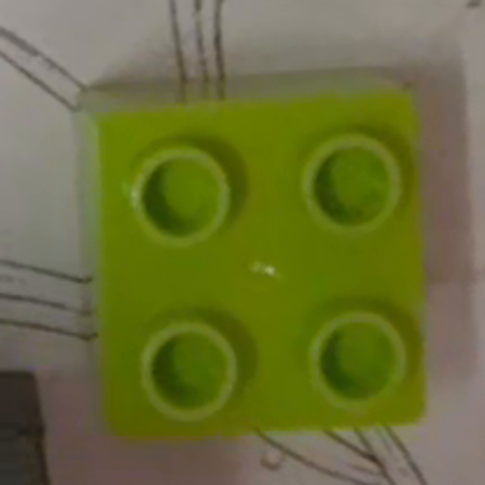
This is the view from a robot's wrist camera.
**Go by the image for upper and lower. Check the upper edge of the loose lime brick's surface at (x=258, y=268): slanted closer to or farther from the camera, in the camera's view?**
Closer to the camera

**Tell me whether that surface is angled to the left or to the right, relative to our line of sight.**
To the right

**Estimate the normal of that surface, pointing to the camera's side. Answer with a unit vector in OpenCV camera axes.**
x=0.21, y=0.15, z=-0.97

